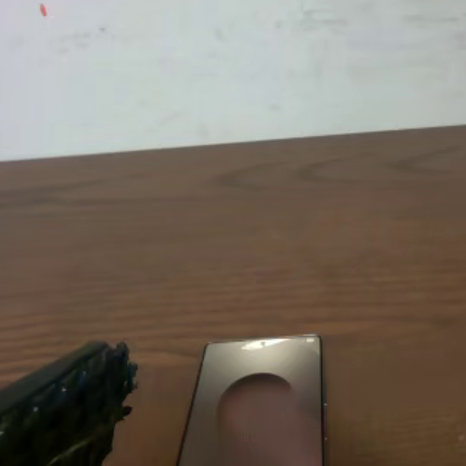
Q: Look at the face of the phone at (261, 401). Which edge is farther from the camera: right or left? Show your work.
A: Normal (right, down, forward): [-0.13, -0.82, -0.56]
Result: left
